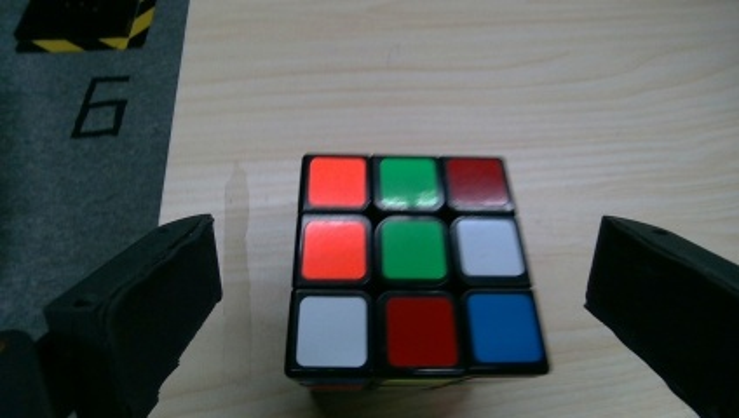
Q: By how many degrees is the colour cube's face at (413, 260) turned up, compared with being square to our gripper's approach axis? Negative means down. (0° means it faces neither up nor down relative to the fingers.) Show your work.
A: Normal (right, down, forward): (0.04, -0.46, -0.88)
Fingers: (0.00, -0.30, 0.95)
Result: 45
